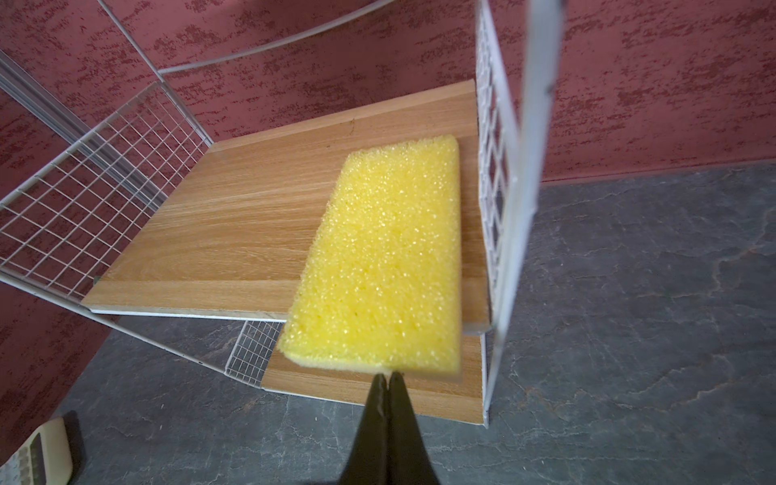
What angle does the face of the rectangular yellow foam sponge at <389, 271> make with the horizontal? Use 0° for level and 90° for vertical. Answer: 2°
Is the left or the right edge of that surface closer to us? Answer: The right edge
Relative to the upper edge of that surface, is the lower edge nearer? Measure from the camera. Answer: Yep
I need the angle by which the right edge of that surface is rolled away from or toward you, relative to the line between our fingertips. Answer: Toward me by 15°
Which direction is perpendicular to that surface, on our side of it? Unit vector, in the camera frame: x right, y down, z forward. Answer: x=-0.24, y=-0.58, z=-0.78
